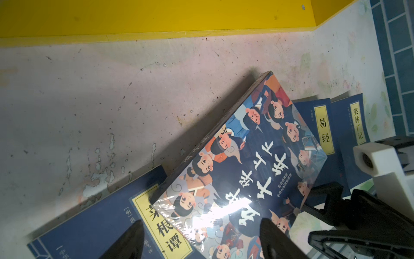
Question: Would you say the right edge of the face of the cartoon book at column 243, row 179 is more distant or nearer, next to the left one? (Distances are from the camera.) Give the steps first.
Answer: Normal (right, down, forward): x=0.41, y=-0.13, z=-0.90
Result: more distant

